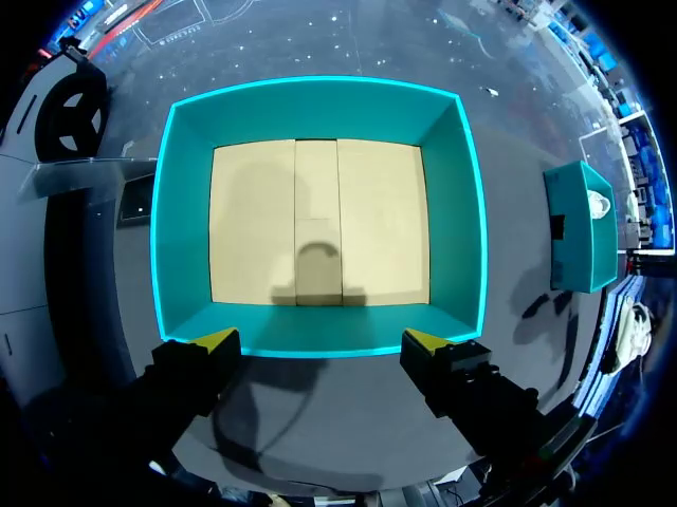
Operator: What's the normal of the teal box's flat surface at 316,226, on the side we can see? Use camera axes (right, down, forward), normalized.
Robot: (0.07, 0.02, -1.00)
